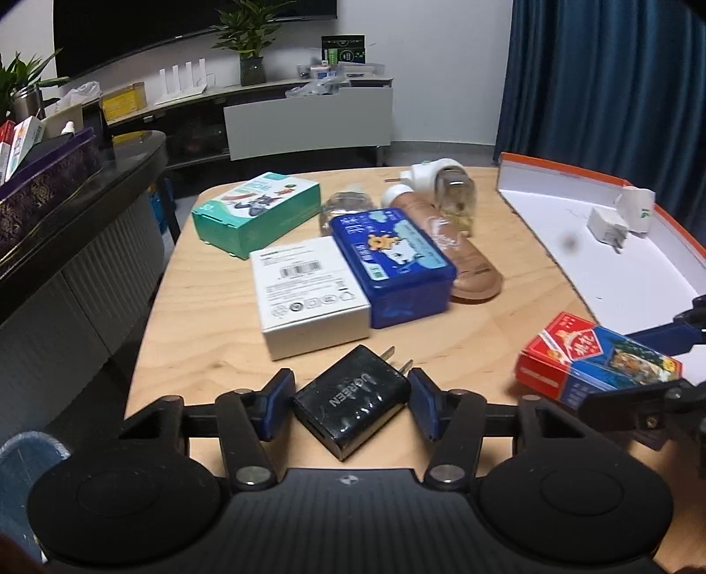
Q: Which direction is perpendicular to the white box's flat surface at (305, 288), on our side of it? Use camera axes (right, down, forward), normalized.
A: [-0.02, -0.76, -0.65]
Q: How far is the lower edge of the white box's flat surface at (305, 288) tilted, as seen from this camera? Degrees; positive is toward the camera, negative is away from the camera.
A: 50
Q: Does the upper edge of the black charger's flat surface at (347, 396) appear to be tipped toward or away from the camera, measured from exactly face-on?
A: away from the camera
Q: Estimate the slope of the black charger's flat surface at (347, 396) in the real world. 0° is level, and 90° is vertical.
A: 6 degrees
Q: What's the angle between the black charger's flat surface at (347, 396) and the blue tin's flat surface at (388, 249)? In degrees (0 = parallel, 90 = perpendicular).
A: 6 degrees
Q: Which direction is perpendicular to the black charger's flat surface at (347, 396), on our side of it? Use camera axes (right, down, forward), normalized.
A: [0.05, -0.70, -0.71]
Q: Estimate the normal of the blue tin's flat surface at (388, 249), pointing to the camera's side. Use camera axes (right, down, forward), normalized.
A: [-0.02, -0.76, -0.65]
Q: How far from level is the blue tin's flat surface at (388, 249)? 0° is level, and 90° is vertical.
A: 1 degree
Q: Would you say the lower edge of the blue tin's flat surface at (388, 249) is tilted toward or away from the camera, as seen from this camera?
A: toward the camera
